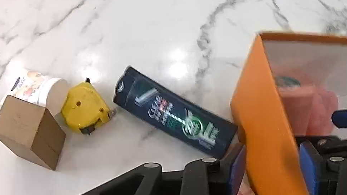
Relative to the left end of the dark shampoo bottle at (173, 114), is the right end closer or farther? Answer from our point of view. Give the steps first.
Ends: right (230, 146); left (118, 80)
Axis, left to right (right, down, forward): x=0.84, y=0.47, z=-0.27
Result: Closer.
